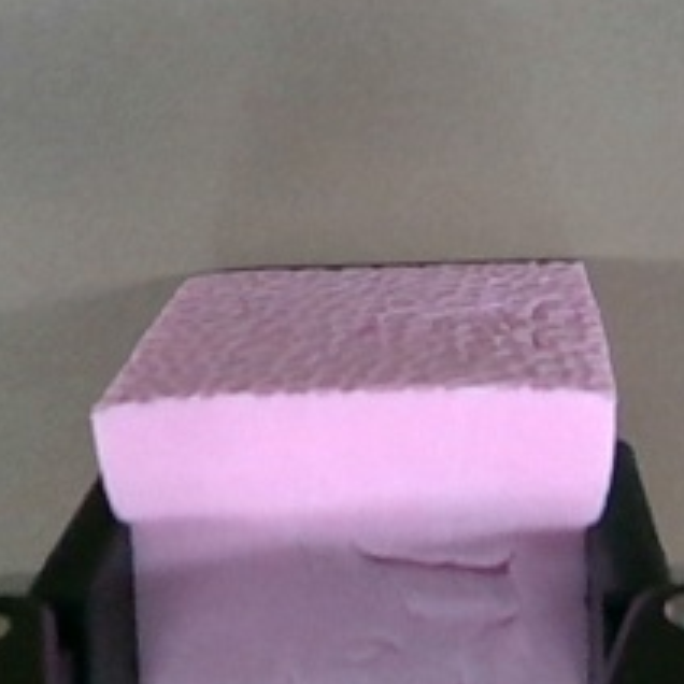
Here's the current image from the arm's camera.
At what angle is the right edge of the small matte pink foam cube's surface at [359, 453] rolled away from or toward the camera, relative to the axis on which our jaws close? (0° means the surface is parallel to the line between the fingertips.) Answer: Toward the camera by 2 degrees.
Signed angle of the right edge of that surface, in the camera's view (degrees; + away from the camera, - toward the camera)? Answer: -6
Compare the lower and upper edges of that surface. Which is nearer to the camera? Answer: The upper edge.
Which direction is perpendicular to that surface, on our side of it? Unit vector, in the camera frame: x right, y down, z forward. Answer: (-0.12, 0.24, -0.96)
